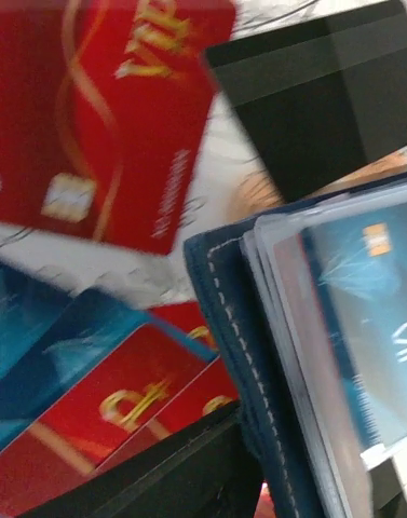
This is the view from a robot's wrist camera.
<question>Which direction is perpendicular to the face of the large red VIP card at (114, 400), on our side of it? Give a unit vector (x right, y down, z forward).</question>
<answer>x=0.17, y=-0.07, z=-0.98</answer>
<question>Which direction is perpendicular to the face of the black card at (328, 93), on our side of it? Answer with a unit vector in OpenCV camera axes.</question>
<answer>x=0.16, y=0.01, z=-0.99</answer>
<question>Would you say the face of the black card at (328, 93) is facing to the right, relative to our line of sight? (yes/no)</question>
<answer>Yes.</answer>
